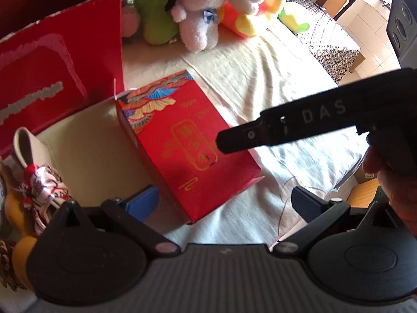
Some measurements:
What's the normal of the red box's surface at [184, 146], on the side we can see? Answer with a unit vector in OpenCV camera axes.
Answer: [0.21, -0.35, -0.91]
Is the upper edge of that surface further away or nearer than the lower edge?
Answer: Further away
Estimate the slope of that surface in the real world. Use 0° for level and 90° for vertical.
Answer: 2 deg
